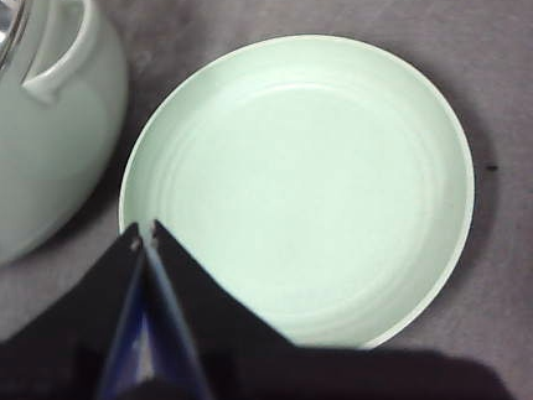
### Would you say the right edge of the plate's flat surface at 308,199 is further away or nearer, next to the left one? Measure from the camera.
Nearer.

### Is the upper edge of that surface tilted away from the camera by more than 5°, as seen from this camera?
Yep.

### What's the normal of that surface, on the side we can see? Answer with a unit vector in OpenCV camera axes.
x=-0.29, y=-0.32, z=-0.90

